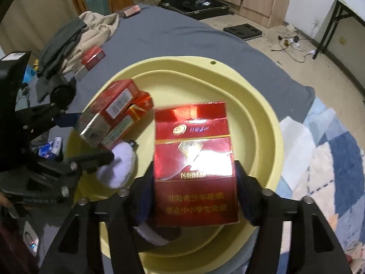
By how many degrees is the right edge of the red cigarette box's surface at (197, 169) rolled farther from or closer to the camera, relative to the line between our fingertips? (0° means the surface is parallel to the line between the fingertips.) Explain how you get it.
Normal (right, down, forward): x=-0.13, y=-0.32, z=-0.94
Line between the fingertips: x=1.00, y=0.01, z=-0.06
Result: 4° closer to the camera.

